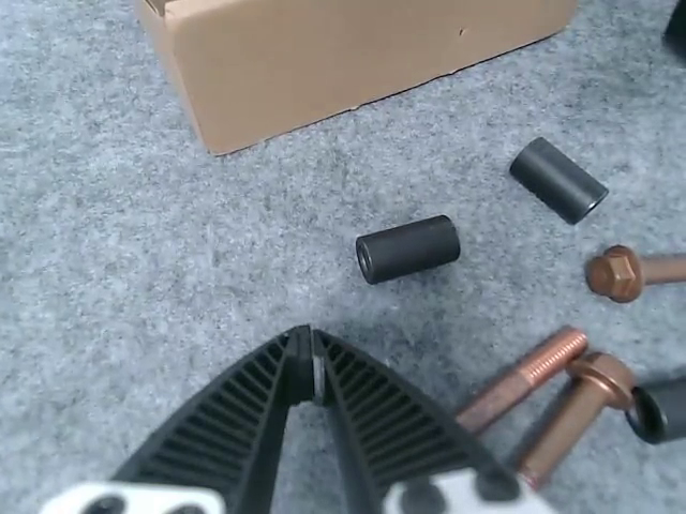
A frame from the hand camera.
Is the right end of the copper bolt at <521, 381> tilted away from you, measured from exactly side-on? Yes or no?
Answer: yes
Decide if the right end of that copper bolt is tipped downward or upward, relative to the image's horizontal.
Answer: up
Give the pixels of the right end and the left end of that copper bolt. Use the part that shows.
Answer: <583, 333> and <462, 428>
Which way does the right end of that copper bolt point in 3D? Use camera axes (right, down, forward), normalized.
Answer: [0.82, -0.46, 0.35]
